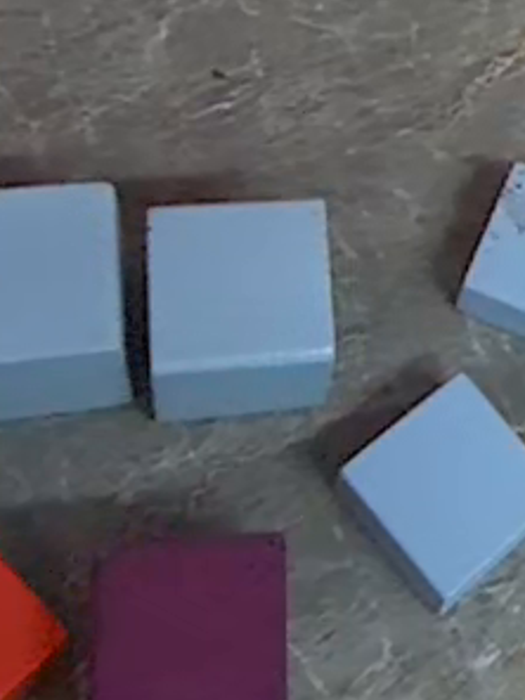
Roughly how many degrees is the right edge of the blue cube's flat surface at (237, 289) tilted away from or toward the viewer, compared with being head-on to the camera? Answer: Away by 1°
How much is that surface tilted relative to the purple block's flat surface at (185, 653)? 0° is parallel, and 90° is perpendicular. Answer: 1°
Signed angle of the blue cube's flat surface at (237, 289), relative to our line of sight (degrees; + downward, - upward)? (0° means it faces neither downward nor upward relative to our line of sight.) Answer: -19
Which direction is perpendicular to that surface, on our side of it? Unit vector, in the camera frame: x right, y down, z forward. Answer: [0.02, -0.30, -0.95]
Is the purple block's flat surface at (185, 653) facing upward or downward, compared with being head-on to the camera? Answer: Up
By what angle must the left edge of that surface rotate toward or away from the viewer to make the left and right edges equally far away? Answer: 0°
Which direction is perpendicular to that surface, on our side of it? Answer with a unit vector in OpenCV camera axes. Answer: [0.05, -0.32, -0.95]
